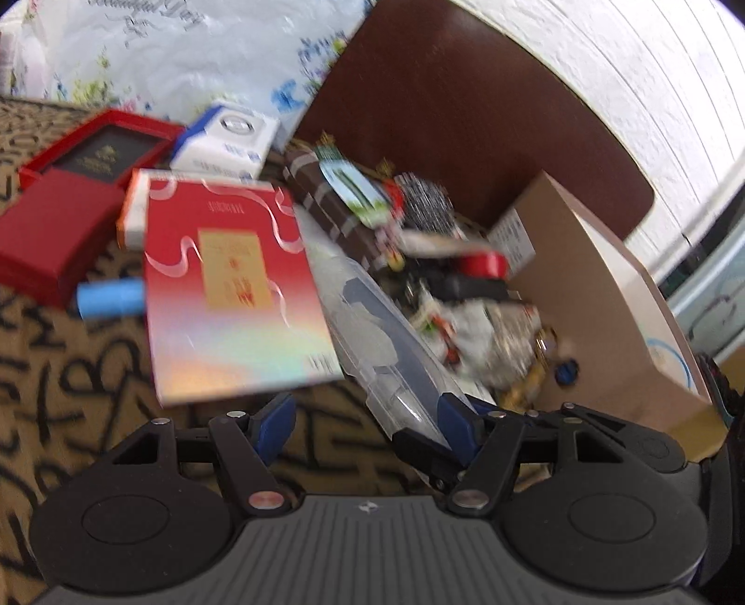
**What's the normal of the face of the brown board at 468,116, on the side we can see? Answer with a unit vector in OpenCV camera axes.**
[0.03, 0.70, -0.71]

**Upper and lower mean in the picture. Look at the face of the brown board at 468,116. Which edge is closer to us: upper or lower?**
Upper.

